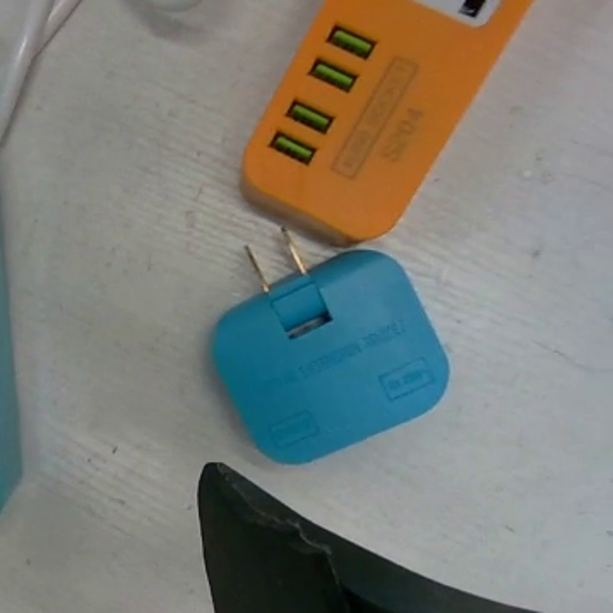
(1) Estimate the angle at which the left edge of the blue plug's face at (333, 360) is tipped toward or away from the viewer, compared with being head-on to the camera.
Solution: 7° toward.
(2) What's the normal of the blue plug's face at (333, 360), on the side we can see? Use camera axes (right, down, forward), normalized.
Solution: (0.09, 0.01, -1.00)
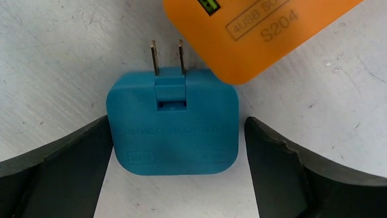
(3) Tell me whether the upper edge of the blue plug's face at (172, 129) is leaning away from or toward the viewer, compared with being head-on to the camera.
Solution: Toward.
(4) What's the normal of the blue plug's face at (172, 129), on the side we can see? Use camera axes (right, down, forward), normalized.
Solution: (-0.03, 0.42, -0.91)
